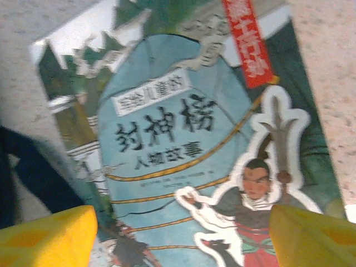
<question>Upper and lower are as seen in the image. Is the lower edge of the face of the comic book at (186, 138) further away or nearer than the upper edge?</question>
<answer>Further away</answer>
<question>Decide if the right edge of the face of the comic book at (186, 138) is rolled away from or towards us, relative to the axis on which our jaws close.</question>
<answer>Towards us</answer>
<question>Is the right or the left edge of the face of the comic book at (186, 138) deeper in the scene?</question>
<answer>The left edge</answer>
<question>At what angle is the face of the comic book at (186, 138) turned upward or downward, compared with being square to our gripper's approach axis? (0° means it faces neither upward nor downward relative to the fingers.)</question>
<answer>Upward by 15 degrees</answer>
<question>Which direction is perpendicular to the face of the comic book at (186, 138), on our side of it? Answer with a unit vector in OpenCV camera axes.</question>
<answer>(-0.38, 0.17, -0.91)</answer>
